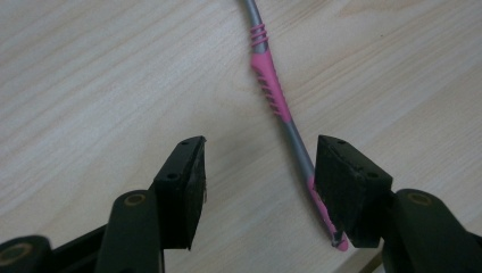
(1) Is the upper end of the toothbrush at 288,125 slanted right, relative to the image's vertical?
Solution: no
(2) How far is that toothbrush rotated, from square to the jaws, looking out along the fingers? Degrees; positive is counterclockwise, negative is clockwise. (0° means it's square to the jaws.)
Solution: 23
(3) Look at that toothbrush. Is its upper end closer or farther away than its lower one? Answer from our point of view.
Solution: closer
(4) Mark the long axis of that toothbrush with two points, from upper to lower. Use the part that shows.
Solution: 240,2 and 338,252
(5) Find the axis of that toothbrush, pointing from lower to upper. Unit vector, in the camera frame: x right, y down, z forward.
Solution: x=-0.39, y=-0.91, z=-0.14
